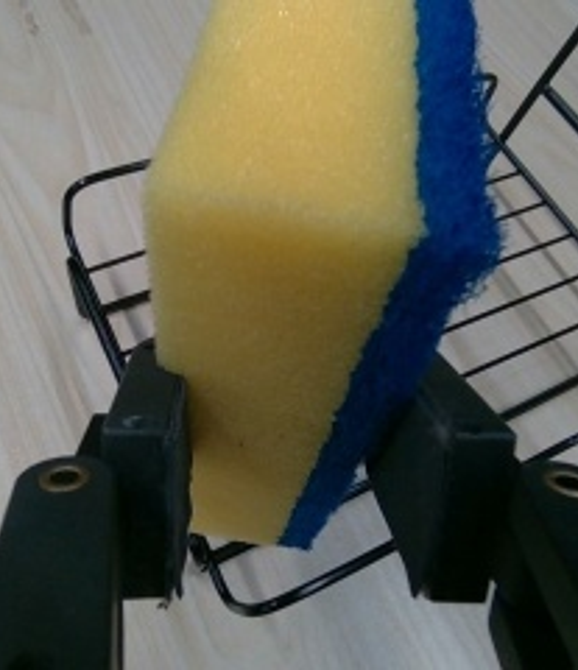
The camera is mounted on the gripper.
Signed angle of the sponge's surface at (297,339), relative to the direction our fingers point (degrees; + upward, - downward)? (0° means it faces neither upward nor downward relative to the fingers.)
-31
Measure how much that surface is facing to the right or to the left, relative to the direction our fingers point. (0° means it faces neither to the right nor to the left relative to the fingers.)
13 degrees to the left
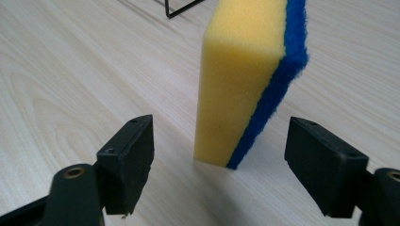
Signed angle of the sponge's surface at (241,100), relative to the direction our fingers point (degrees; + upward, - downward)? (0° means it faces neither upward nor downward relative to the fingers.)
-38
